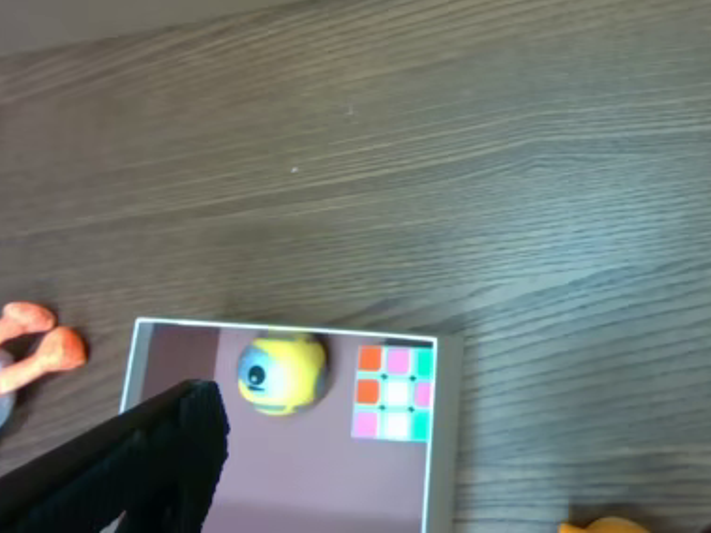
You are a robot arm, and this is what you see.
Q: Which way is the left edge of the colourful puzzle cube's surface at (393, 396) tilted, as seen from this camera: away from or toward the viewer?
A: away from the viewer
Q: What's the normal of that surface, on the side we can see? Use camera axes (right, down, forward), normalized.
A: [-0.35, -0.08, -0.93]
